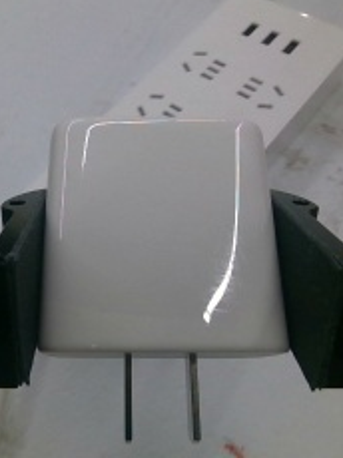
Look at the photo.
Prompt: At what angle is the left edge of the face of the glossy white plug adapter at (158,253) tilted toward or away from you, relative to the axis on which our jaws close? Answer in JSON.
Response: {"direction": "away", "degrees": 6}

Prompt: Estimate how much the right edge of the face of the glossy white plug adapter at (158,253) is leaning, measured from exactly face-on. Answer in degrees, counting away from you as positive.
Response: 0

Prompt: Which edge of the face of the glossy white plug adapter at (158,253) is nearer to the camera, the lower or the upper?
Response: The lower edge

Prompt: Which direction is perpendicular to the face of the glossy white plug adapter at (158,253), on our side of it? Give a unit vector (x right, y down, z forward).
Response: x=0.02, y=-0.24, z=-0.97

